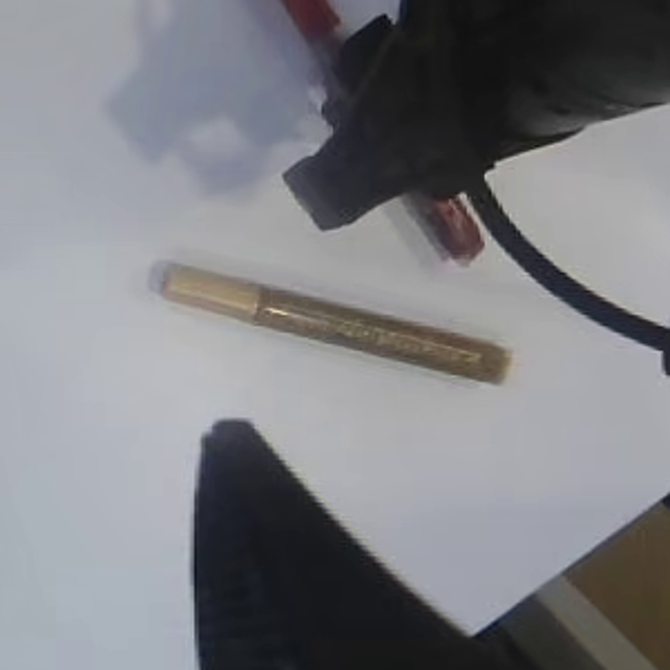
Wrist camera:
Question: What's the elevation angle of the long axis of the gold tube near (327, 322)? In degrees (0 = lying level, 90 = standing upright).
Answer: 1 deg

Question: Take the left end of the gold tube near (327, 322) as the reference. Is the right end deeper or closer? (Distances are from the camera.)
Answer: Deeper

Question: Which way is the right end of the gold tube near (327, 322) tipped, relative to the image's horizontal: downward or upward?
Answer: Down

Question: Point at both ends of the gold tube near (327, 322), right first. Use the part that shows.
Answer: (509, 369) and (161, 280)

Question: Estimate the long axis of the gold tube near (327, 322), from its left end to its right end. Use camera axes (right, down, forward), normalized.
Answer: (0.90, 0.22, 0.37)

